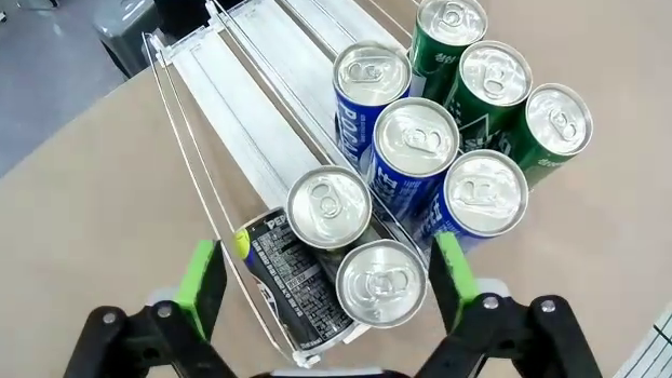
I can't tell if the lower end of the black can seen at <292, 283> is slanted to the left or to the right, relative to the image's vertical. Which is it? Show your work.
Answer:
Ends: lower <331, 346>; upper <257, 218>
Result: to the right
